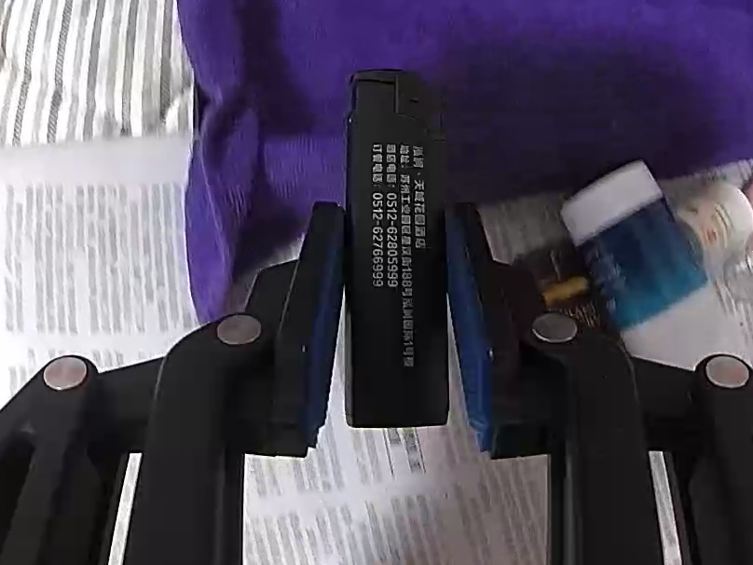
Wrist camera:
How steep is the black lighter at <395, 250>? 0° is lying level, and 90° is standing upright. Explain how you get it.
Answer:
Ends: lower <392, 429>; upper <398, 70>
Axis, upper to lower (right, down, forward): x=-0.02, y=1.00, z=-0.09
Up: x=0.10, y=-0.20, z=-0.97
Result: 7°
